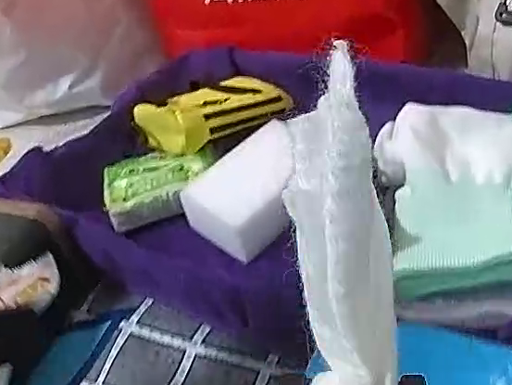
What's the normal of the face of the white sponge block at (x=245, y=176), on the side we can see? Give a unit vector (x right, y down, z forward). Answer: (-0.20, -0.71, -0.68)
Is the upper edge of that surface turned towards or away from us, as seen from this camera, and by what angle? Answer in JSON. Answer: {"direction": "away", "degrees": 48}
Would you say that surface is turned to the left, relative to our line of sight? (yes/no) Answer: Yes.
